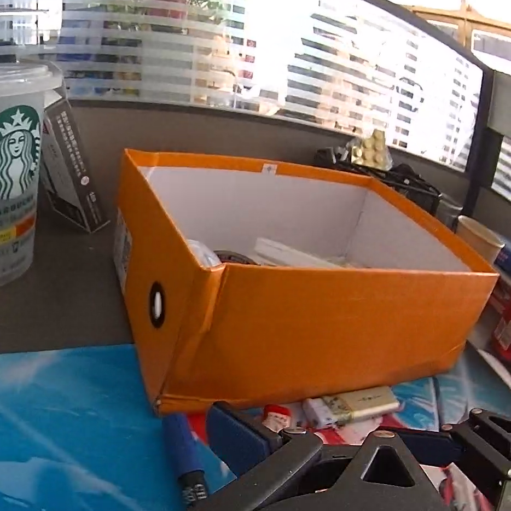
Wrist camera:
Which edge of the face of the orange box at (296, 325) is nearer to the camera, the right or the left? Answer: The left edge
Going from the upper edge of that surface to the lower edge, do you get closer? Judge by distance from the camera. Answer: No
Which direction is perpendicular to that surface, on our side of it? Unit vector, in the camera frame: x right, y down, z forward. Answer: x=0.40, y=0.47, z=-0.79
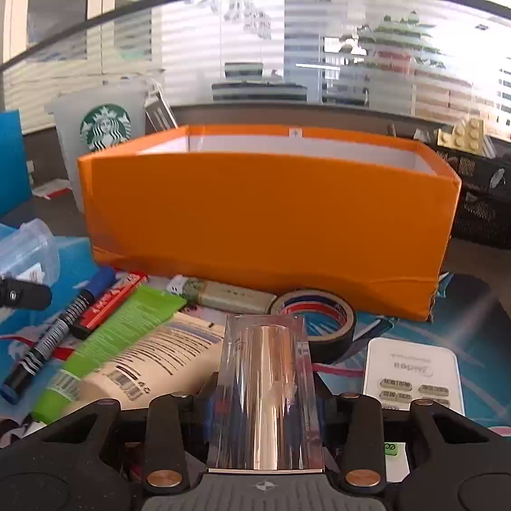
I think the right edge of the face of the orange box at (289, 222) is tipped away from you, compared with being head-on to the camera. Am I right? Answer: No
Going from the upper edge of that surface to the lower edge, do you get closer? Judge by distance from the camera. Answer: No
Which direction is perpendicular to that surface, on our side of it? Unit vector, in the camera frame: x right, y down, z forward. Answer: x=-0.30, y=0.42, z=-0.86
